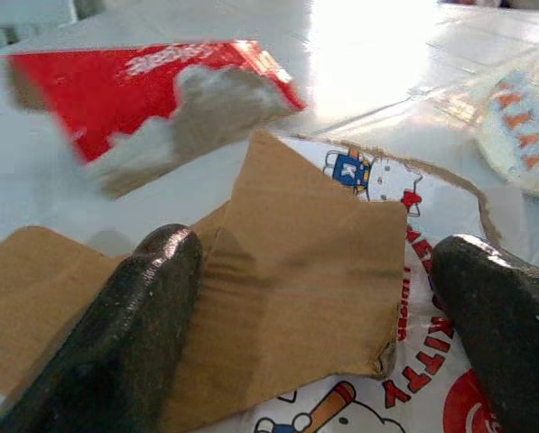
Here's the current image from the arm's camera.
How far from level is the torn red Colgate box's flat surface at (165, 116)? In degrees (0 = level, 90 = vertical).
55°
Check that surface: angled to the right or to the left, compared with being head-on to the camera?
right
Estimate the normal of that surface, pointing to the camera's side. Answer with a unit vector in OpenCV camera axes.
[0.50, -0.01, -0.87]
